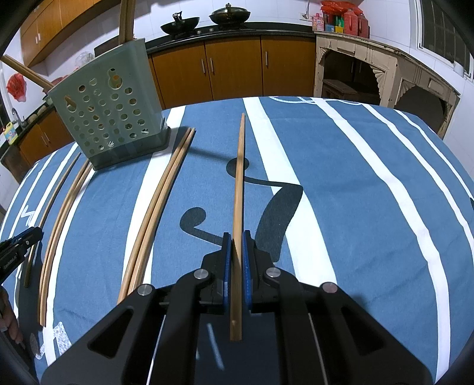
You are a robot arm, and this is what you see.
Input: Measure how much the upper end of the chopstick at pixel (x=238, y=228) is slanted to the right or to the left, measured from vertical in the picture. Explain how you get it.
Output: Ends: upper (x=242, y=113); lower (x=233, y=341)
Result: 2 degrees to the right
